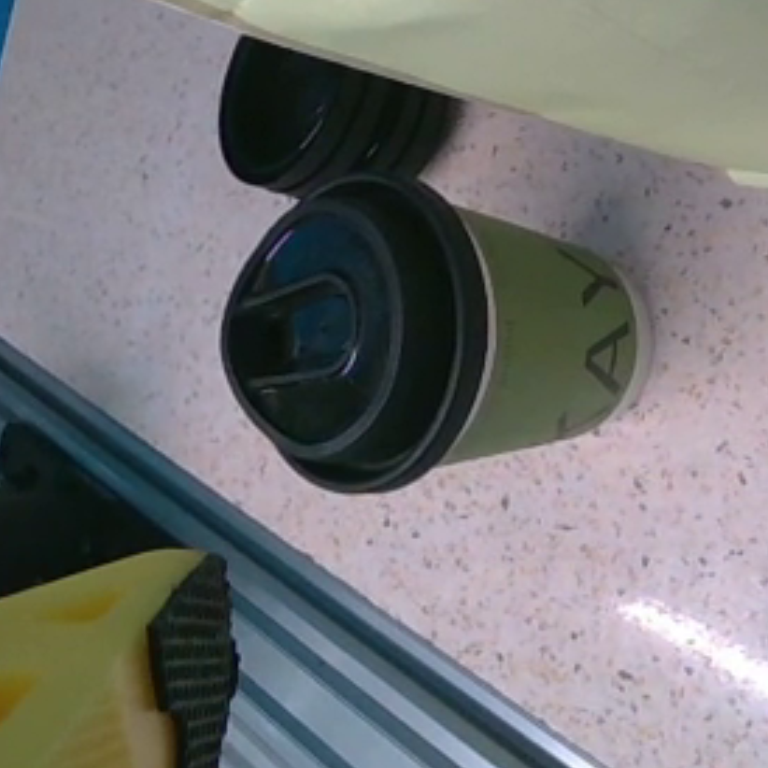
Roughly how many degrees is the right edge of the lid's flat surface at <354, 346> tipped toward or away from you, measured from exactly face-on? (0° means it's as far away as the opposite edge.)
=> toward me by 48°
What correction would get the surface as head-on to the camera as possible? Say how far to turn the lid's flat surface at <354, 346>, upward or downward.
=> turn it downward by 3°
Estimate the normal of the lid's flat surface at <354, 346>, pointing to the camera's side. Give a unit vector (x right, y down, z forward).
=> (-0.72, -0.02, -0.69)
